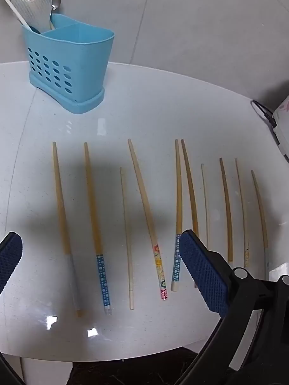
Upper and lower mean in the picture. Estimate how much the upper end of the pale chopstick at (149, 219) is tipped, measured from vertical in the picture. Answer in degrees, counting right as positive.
-13
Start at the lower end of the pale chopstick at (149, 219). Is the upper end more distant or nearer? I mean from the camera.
More distant.
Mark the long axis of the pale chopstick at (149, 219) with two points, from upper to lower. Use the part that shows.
(128, 139) and (165, 299)
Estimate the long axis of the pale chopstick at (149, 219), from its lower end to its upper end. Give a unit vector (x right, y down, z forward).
x=-0.24, y=-0.93, z=0.29
